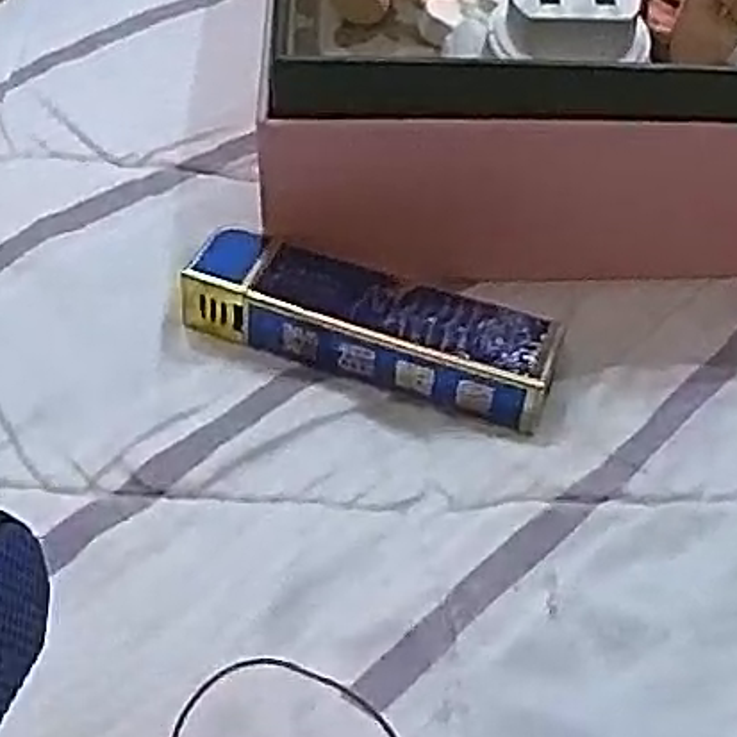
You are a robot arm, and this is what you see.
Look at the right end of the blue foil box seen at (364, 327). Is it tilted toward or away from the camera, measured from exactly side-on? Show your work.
Ends: right (547, 383); left (183, 268)
Axis, left to right (right, down, forward): (0.93, 0.30, -0.20)
Result: Toward.
